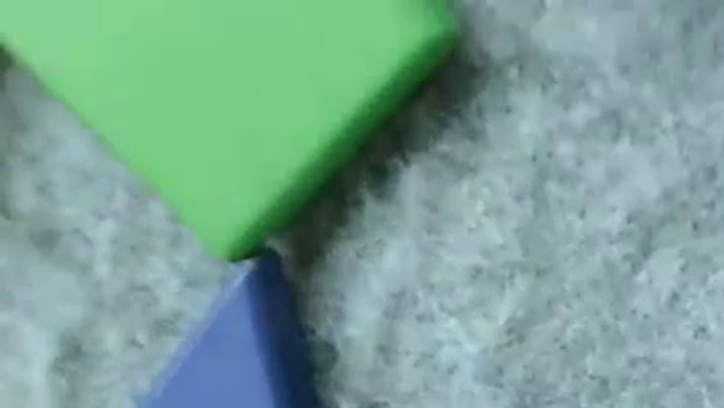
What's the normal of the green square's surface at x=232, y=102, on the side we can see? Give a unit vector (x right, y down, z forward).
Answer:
[-0.34, 0.23, -0.91]
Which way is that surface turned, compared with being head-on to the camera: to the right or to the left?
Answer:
To the left
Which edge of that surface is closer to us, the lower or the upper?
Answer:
The upper edge
